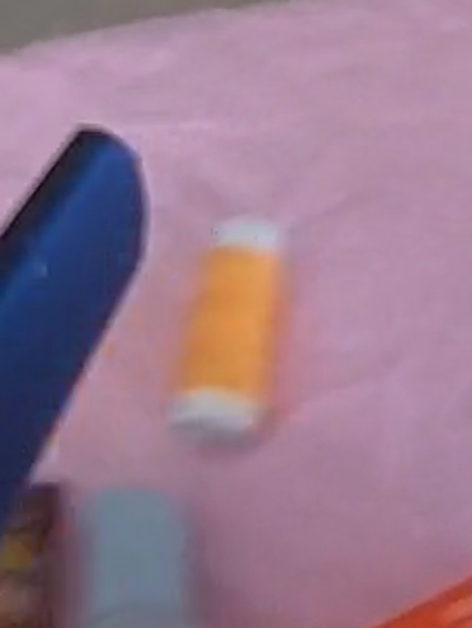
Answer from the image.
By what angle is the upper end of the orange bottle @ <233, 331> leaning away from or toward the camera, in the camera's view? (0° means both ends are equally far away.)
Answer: away by 30 deg
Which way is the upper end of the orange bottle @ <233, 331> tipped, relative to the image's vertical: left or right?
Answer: right
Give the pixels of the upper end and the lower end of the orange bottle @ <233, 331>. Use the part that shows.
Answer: <255, 219> and <214, 443>
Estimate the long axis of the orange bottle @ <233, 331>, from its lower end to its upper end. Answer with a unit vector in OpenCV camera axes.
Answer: (0.17, -0.84, 0.51)
